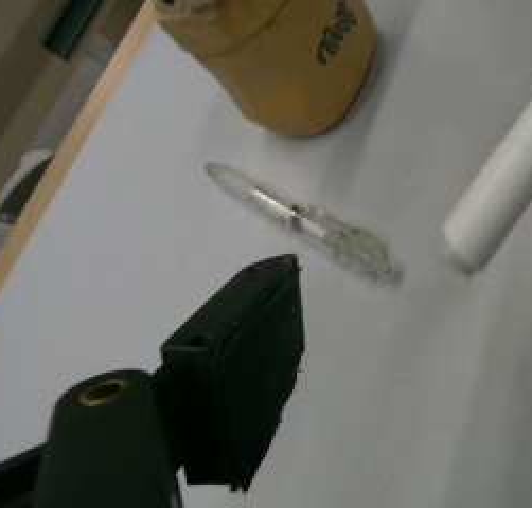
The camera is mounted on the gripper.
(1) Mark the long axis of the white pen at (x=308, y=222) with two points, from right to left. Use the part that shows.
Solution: (x=401, y=271) and (x=205, y=168)
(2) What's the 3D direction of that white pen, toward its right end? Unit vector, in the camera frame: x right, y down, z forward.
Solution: [0.57, 0.37, -0.74]
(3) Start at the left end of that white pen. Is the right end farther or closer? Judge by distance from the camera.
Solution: closer
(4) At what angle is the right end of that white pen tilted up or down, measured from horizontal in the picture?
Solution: 28 deg down
